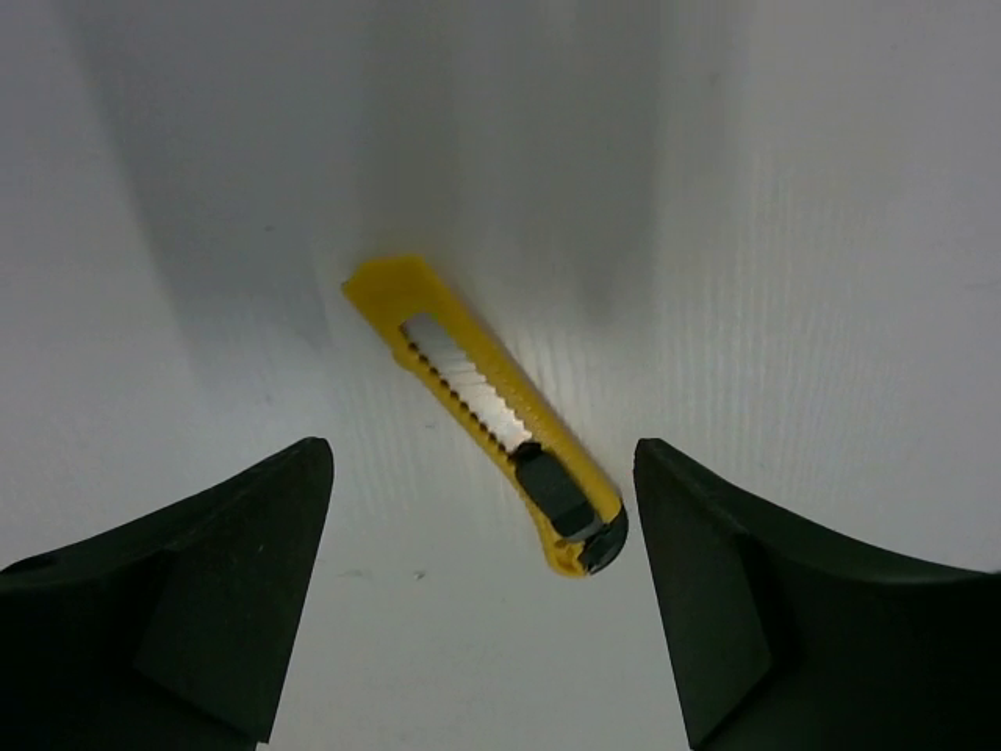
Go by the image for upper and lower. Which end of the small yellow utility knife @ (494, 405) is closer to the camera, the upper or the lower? upper
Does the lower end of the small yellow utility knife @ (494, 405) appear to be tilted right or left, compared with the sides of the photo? right
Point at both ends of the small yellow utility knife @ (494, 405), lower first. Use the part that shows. (617, 556) and (372, 256)
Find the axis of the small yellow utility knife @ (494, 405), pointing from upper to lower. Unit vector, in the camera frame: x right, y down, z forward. (0.59, 0.74, 0.34)
